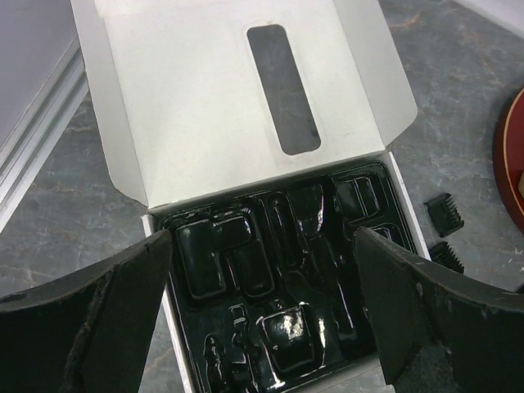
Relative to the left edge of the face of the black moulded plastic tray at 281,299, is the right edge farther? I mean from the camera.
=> yes
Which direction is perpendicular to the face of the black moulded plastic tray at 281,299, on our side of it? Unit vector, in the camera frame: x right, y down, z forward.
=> x=0.20, y=-0.18, z=-0.96
